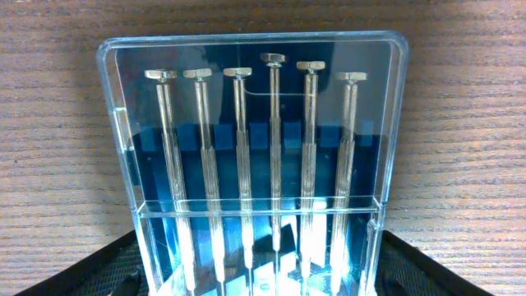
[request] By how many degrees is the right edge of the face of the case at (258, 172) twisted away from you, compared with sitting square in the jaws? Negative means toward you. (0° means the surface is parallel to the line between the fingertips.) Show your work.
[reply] Normal (right, down, forward): [-0.01, 0.26, -0.97]
Line between the fingertips: [1.00, 0.01, -0.01]
Result: 0
